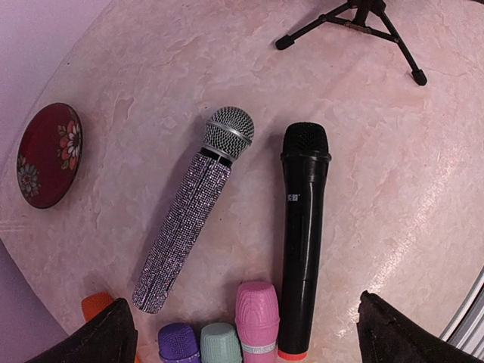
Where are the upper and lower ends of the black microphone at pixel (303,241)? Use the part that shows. (306,122) and (291,360)
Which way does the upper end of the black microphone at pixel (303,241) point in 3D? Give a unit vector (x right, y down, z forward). [0.03, -1.00, 0.02]
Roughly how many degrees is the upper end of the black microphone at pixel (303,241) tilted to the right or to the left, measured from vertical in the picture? 4° to the right
